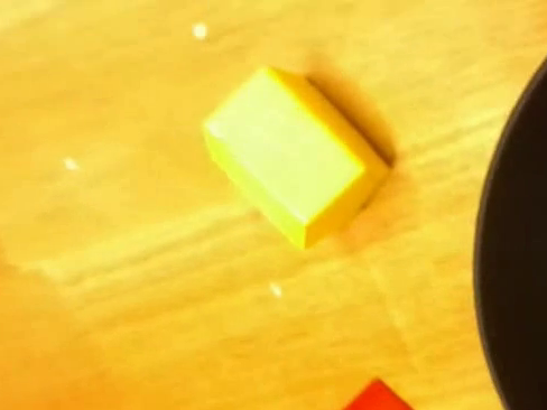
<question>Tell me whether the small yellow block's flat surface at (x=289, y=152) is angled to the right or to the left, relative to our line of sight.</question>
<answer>Left.</answer>
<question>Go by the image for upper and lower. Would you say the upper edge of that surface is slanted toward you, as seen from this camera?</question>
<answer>No.</answer>
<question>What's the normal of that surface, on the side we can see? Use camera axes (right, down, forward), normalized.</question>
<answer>(-0.25, -0.12, -0.96)</answer>
